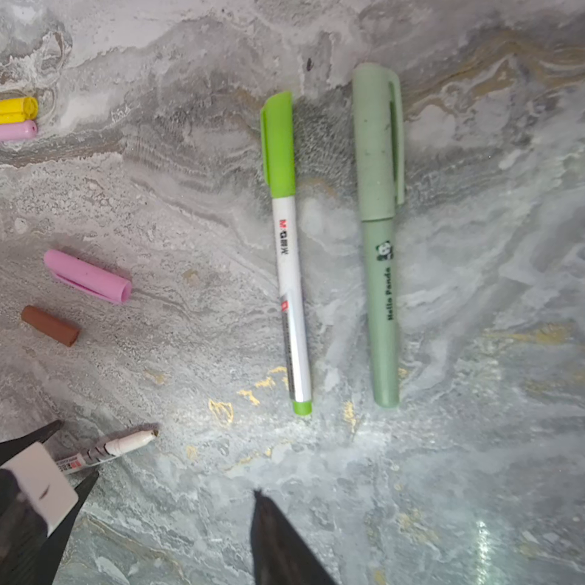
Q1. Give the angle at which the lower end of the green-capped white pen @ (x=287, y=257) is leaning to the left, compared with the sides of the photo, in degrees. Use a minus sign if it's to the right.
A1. -5

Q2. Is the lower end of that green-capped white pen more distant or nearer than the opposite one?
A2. more distant

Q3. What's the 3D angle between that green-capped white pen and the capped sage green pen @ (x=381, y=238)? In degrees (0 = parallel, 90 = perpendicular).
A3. 2 degrees

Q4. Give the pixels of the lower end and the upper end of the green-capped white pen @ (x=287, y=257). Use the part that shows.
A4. (x=302, y=416) and (x=272, y=95)

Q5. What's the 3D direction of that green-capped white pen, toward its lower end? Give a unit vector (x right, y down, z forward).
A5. [0.09, 0.97, 0.21]

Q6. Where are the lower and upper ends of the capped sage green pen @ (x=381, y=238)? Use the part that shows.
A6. (x=384, y=407) and (x=376, y=59)

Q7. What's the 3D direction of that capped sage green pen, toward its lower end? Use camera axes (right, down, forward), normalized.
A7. [0.06, 0.97, 0.22]

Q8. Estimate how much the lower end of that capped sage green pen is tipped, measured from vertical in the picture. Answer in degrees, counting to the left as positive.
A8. -1

